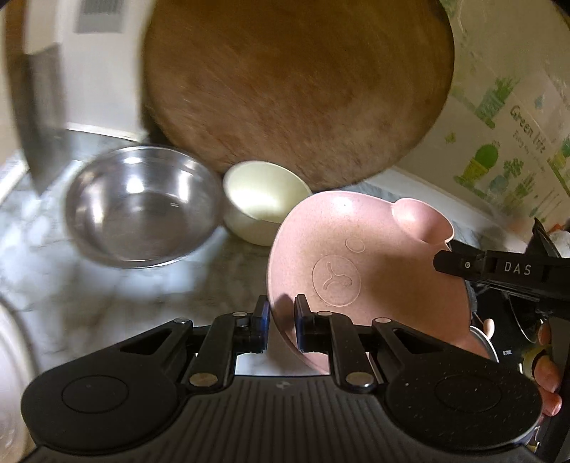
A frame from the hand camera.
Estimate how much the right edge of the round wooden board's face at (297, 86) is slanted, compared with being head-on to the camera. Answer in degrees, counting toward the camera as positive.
-7
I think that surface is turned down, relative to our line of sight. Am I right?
Yes
